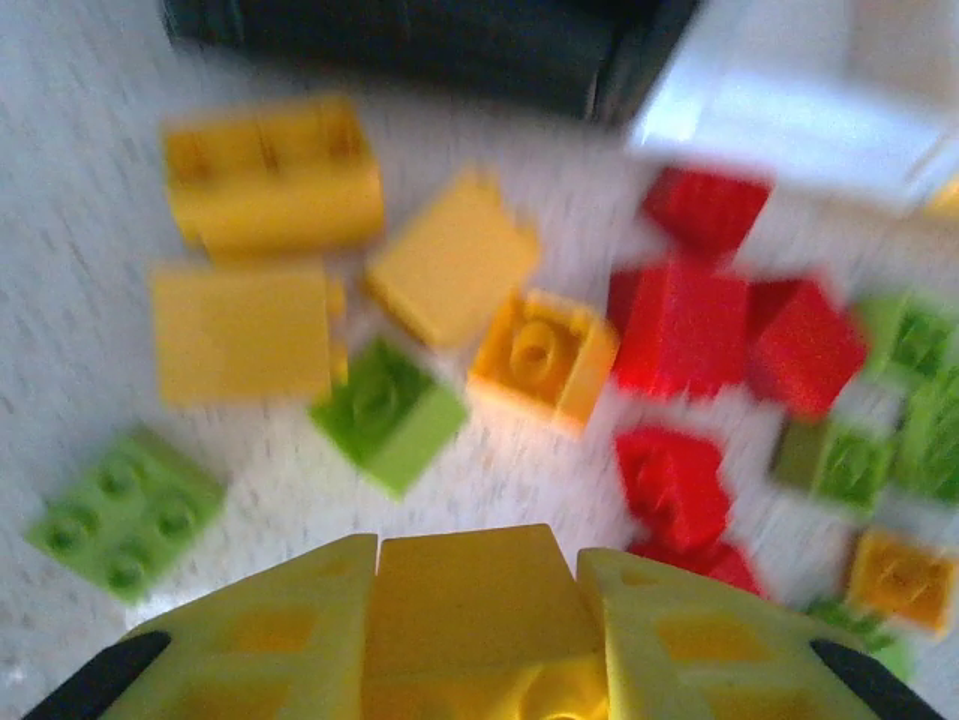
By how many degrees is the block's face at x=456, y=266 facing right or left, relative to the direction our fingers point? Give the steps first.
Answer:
Normal (right, down, forward): [0.31, 0.06, -0.95]
Fingers: [0.02, -0.46, 0.89]
Result: 21 degrees right
